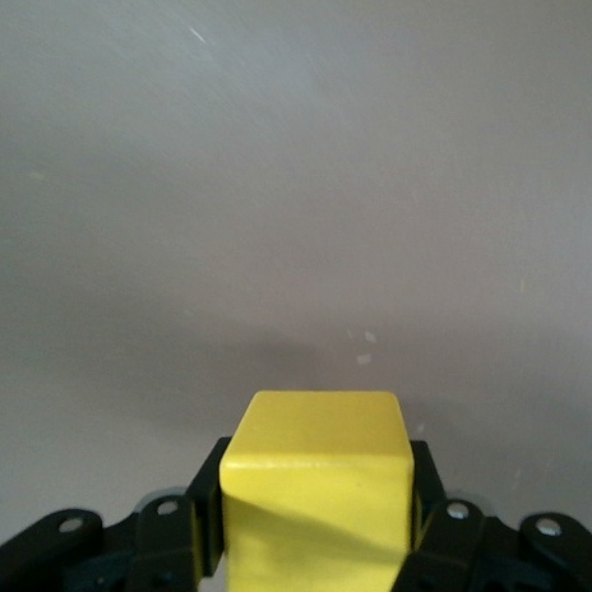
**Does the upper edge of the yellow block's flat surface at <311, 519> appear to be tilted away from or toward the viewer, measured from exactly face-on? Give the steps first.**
Normal (right, down, forward): x=-0.07, y=0.13, z=-0.99
Result: Toward

